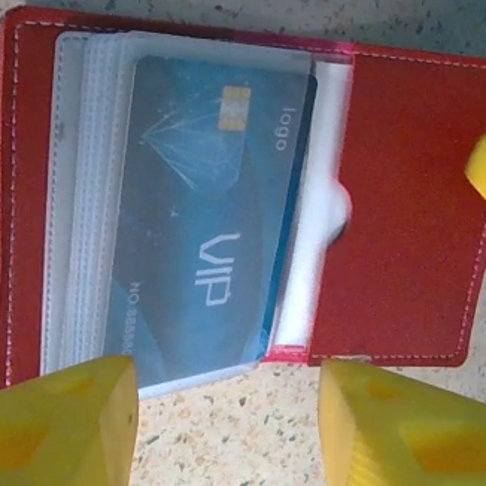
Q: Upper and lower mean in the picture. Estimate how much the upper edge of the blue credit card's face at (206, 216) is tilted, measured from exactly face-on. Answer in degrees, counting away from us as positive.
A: -23
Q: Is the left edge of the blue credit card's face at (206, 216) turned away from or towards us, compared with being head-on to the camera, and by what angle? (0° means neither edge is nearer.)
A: 33 deg towards us.
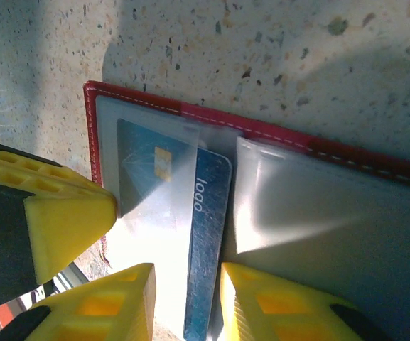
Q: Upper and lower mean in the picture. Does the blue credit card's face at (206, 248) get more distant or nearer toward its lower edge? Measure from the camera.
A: More distant.
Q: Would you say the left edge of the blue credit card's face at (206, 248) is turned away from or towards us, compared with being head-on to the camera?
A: Away from us.
